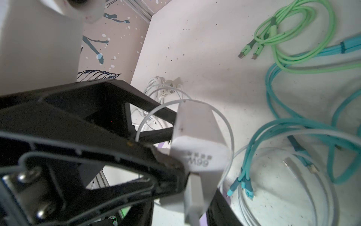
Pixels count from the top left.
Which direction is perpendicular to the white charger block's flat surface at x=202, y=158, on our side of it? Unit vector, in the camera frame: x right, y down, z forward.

x=-0.05, y=0.37, z=-0.93

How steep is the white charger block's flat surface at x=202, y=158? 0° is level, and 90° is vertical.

55 degrees

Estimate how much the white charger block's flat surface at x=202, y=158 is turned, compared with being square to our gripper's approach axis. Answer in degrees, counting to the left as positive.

4

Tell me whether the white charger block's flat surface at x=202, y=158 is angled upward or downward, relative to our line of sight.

Down

